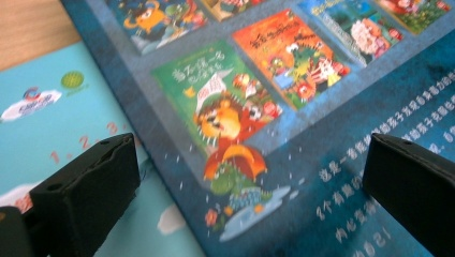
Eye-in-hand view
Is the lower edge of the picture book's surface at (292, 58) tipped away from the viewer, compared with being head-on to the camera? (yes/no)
No.

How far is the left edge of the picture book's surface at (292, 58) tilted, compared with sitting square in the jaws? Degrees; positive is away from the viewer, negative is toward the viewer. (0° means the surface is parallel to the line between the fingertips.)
-4

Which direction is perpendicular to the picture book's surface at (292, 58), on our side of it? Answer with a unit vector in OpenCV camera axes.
[0.07, -0.38, -0.92]

